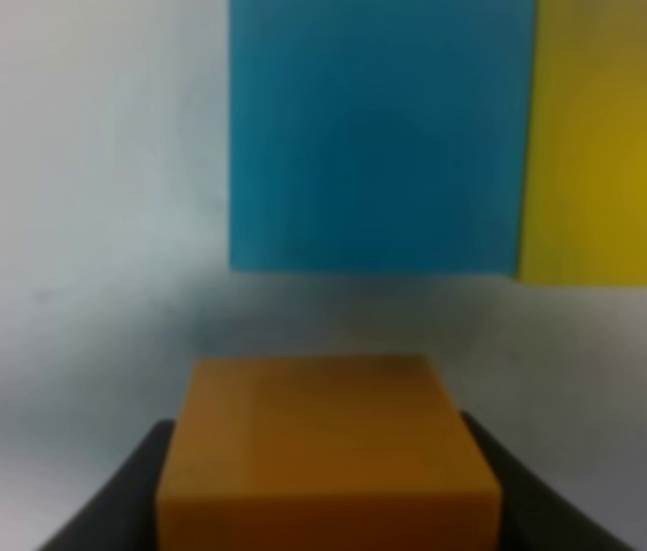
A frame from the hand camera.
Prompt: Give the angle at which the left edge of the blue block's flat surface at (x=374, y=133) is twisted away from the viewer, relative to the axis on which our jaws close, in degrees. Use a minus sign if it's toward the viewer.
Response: 3

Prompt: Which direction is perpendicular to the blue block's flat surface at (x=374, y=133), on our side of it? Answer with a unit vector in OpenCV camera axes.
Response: [0.04, 0.14, -0.99]

